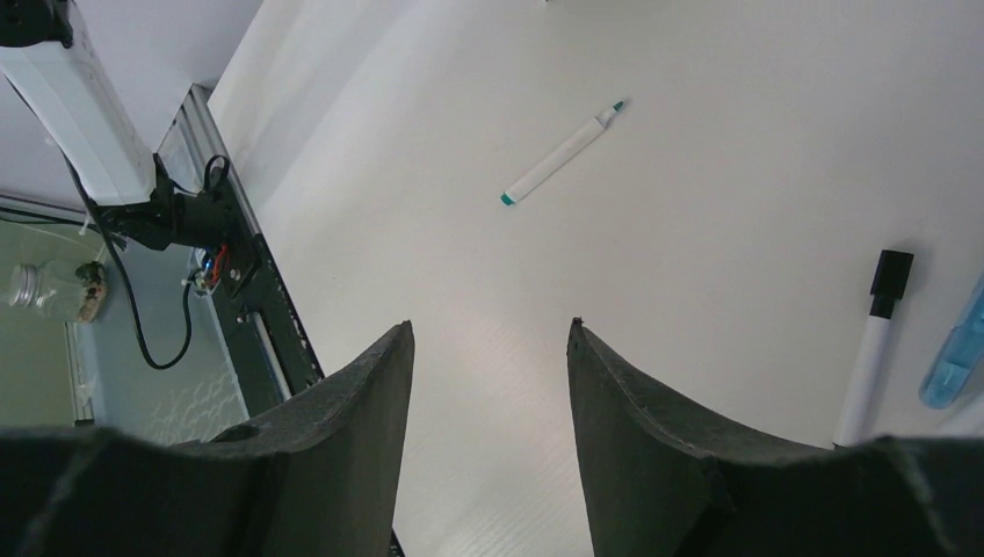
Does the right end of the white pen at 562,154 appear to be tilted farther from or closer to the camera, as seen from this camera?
closer
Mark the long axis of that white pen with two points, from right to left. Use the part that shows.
624,102 and 505,203
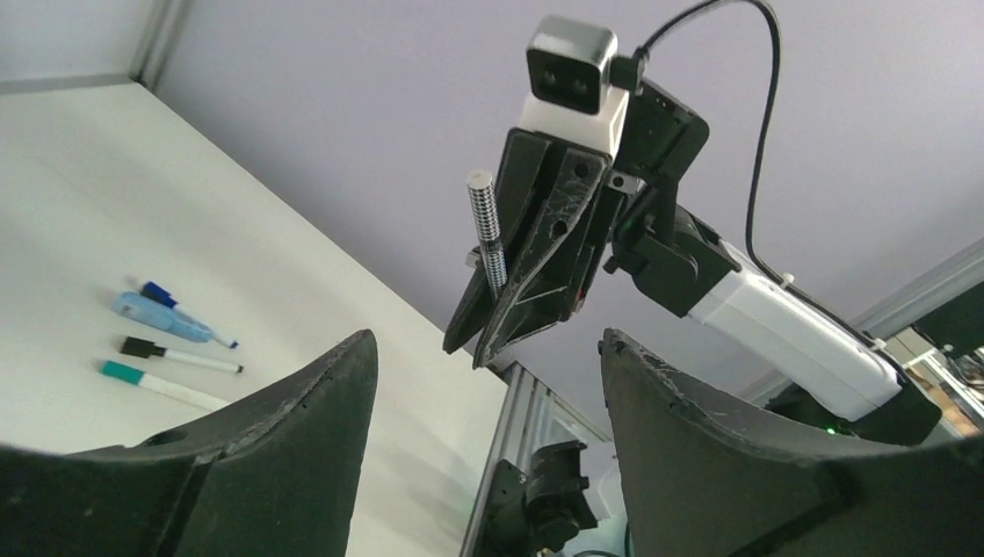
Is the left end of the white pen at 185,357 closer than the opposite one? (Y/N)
Y
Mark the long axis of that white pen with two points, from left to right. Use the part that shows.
122,343 and 242,370
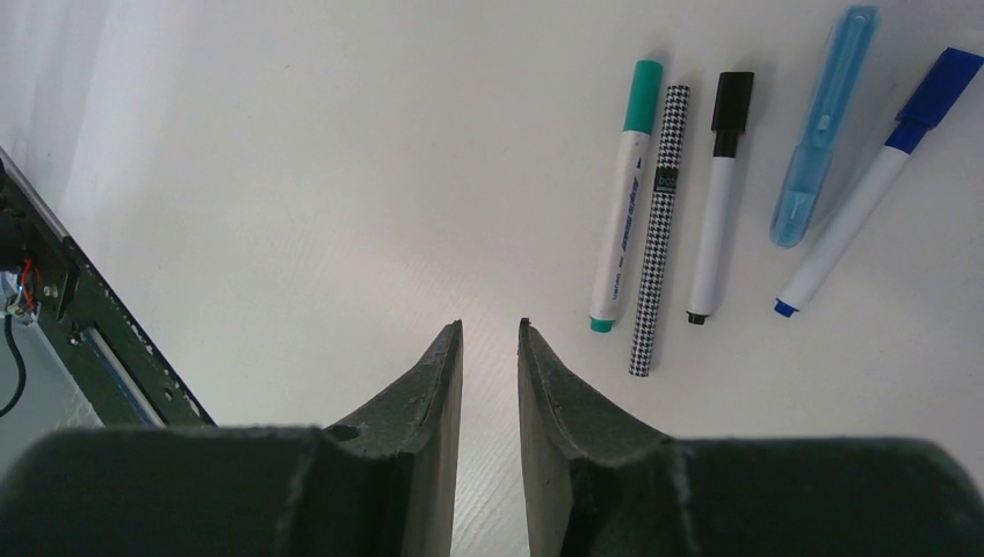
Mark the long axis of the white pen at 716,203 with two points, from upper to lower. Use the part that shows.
736,72 and 697,324
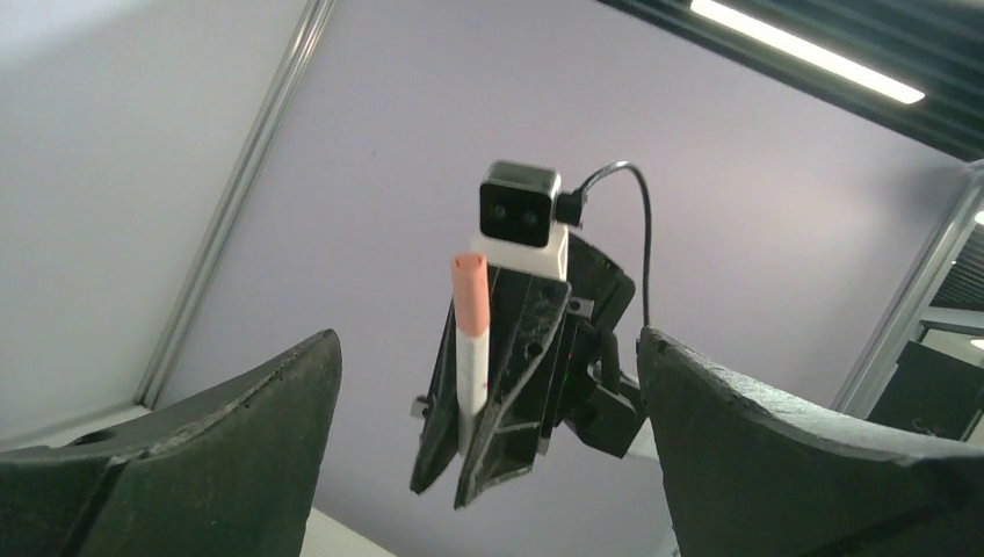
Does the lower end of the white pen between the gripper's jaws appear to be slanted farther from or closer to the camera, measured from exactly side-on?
farther
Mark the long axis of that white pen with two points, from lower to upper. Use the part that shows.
469,454 and 472,252
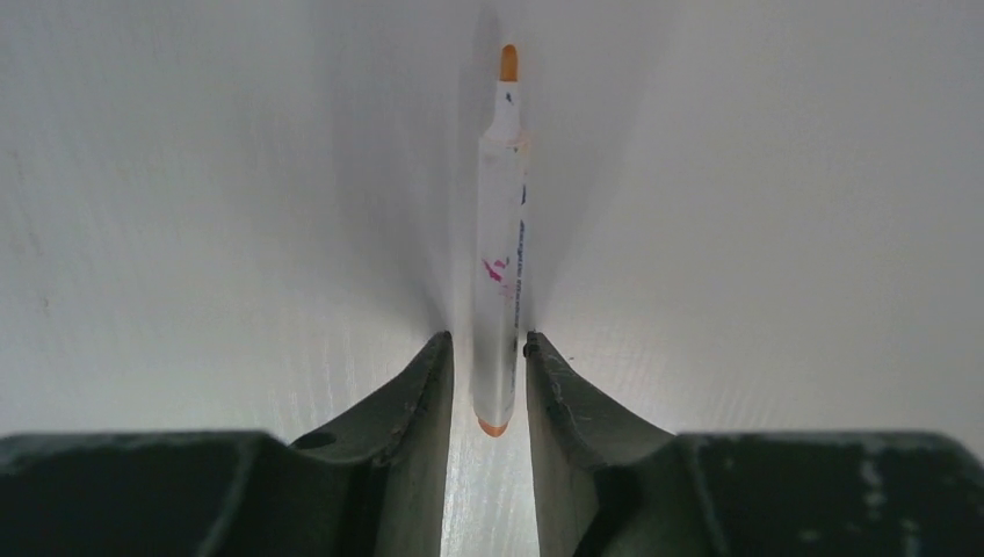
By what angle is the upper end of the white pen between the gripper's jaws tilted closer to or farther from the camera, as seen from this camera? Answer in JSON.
{"direction": "closer", "degrees": 25}
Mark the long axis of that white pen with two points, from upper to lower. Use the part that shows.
506,44 and 490,436
